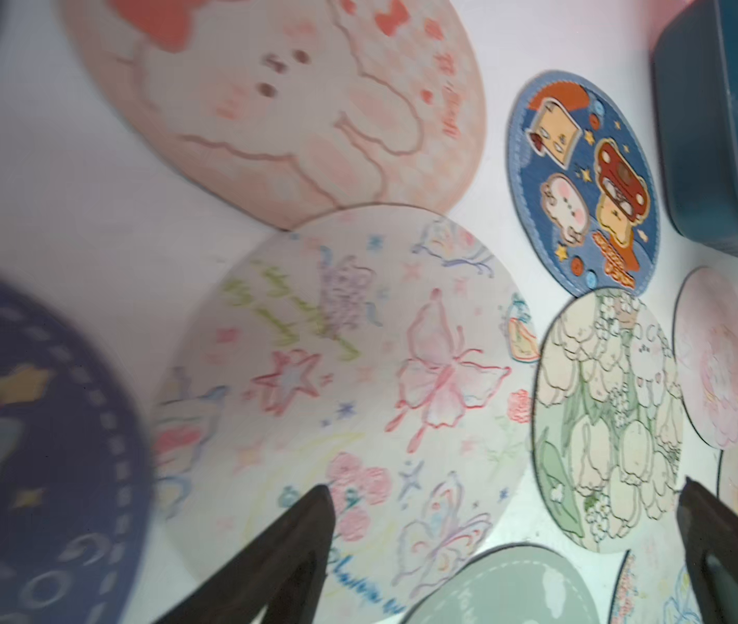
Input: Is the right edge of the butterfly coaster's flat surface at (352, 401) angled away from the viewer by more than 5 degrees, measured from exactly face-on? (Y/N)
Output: Y
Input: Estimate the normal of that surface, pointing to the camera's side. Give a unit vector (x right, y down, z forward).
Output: (0.27, -0.11, -0.96)
